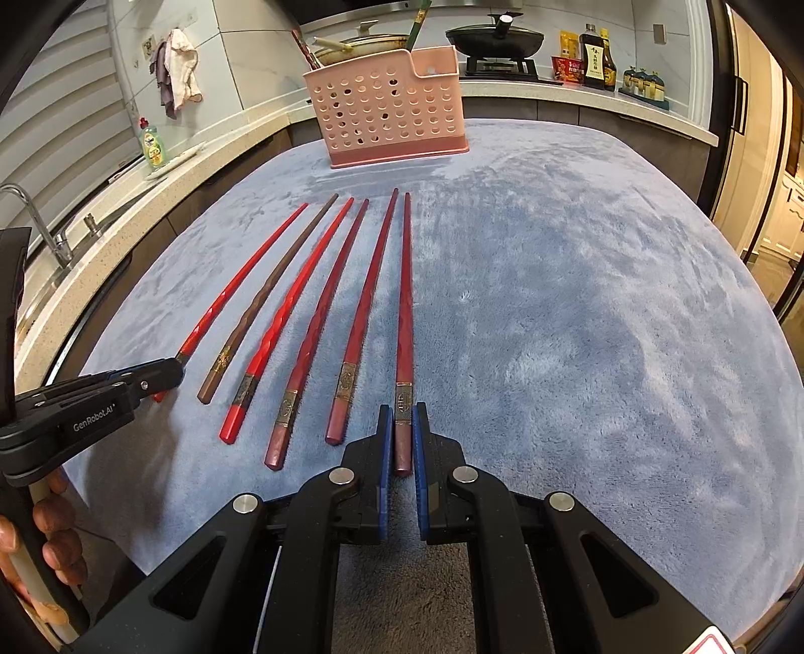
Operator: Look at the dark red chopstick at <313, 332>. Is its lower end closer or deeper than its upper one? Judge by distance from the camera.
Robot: closer
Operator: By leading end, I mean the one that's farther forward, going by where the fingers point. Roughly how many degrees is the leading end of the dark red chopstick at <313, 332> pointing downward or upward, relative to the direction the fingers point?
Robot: 36 deg upward
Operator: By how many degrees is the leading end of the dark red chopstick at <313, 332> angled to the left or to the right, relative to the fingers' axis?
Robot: 7 deg to the right
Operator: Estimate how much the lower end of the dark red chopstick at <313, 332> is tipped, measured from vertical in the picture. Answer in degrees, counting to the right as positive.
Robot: -20
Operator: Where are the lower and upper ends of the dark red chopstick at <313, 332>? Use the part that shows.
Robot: <271, 469> and <368, 199>
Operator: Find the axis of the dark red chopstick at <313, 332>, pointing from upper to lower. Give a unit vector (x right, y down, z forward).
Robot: [-0.10, 0.75, -0.66]
